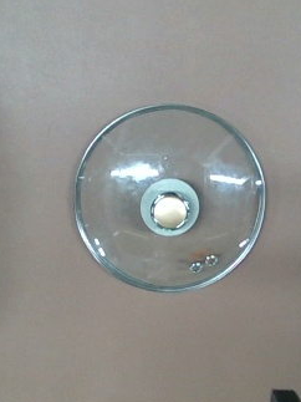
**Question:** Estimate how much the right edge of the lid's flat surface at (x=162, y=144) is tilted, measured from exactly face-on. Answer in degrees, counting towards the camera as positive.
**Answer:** 0

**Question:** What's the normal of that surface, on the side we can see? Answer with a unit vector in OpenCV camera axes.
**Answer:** [-0.03, 0.17, -0.99]

